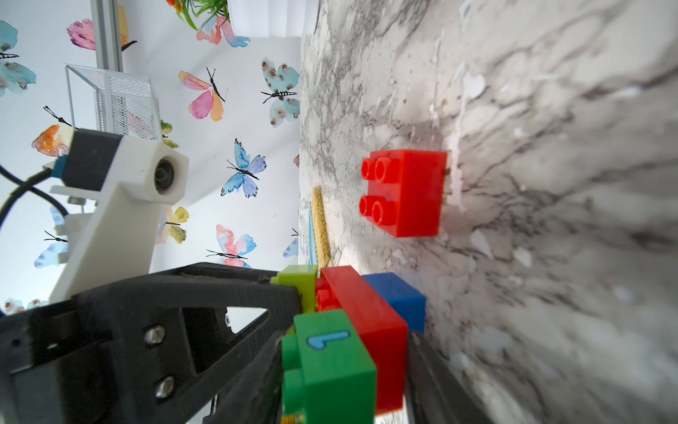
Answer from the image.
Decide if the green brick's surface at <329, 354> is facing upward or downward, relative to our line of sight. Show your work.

Normal (right, down, forward): (-0.04, -0.98, -0.19)
Result: Upward

